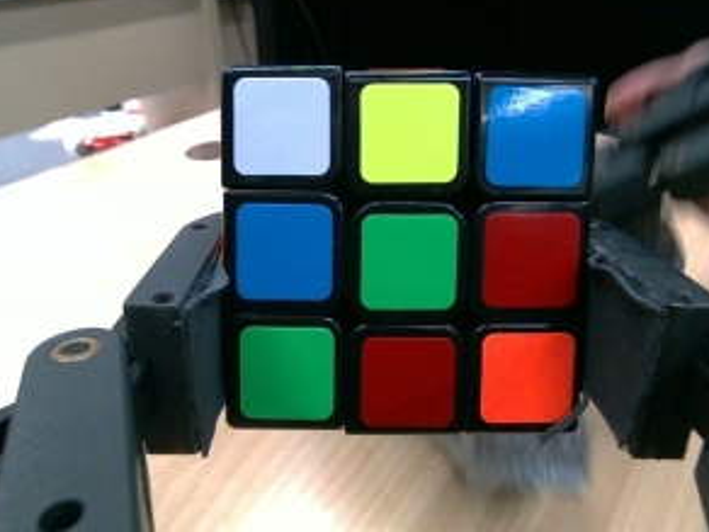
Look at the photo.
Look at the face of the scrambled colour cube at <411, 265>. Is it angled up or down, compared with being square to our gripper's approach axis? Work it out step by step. Normal (right, down, forward): x=0.00, y=0.12, z=-0.99
Fingers: x=-0.02, y=-0.36, z=0.93
Result: up
